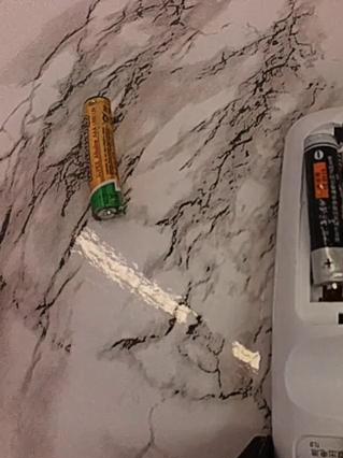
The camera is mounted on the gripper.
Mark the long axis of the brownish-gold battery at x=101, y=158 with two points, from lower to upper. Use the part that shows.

x=109, y=218 and x=96, y=96

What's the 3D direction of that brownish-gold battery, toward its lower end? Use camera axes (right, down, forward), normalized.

[0.24, 0.92, -0.32]

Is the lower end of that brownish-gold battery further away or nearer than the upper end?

Nearer.

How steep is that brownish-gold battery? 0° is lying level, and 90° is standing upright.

1 degree.

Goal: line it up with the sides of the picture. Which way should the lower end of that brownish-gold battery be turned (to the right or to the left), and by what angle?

Turn it left by 6 degrees.

